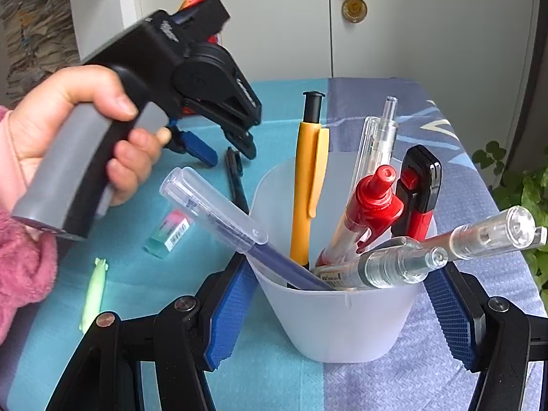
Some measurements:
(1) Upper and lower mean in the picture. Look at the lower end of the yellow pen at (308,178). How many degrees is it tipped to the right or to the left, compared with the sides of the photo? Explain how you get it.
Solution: Ends: lower (299,265); upper (319,91)
Result: 7 deg to the left
